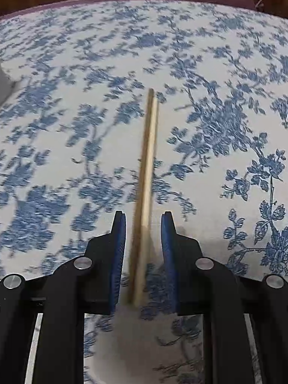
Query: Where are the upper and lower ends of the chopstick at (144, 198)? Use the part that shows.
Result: (154, 89) and (134, 307)
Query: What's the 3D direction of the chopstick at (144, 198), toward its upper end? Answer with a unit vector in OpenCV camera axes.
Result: x=0.08, y=-0.88, z=0.47
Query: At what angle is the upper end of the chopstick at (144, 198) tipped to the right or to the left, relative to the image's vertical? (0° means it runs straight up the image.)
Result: right by 5 deg
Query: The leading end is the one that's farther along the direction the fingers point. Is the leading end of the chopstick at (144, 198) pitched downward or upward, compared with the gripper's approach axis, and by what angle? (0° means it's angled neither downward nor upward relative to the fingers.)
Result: up by 40 deg
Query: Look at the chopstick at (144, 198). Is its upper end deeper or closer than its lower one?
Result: deeper
